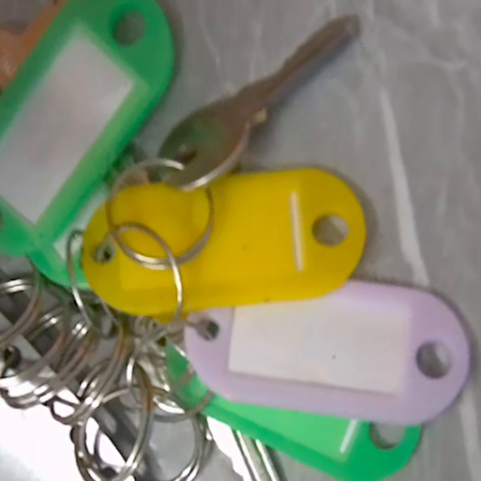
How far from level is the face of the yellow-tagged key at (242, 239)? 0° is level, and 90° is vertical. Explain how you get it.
Normal (right, down, forward): [-0.10, -0.32, -0.94]
Up: [-0.24, -0.13, -0.96]
Result: 14 deg
